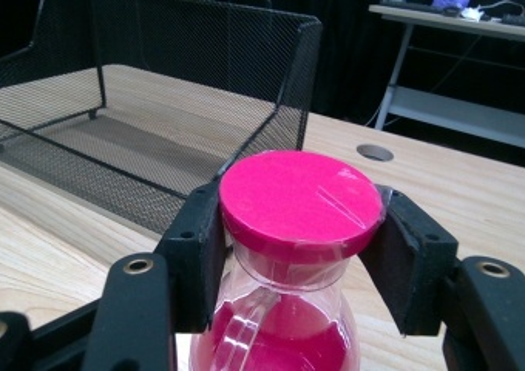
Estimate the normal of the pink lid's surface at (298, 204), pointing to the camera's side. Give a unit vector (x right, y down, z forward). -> (0.04, -0.81, -0.59)
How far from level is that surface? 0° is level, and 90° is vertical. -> 4 degrees
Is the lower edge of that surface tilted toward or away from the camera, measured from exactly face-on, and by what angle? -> 51 degrees toward the camera
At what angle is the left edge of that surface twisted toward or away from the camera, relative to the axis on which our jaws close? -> 2 degrees toward the camera
